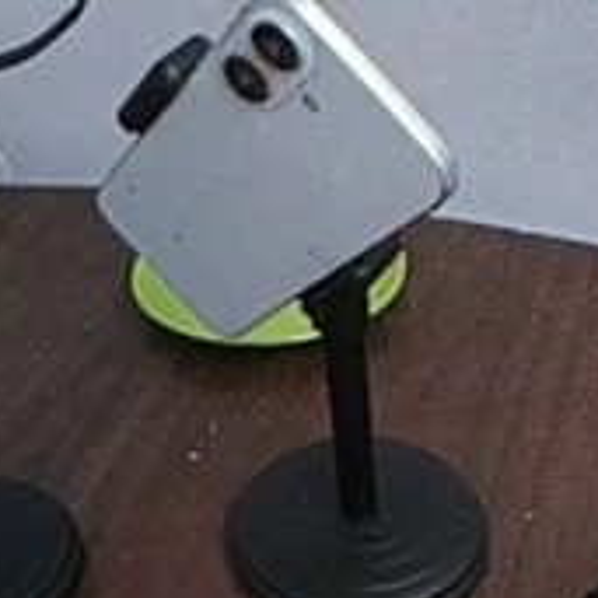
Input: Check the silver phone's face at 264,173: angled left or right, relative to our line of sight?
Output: left
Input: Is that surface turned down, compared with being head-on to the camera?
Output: yes
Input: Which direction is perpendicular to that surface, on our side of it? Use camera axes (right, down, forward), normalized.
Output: [-0.57, 0.60, -0.57]
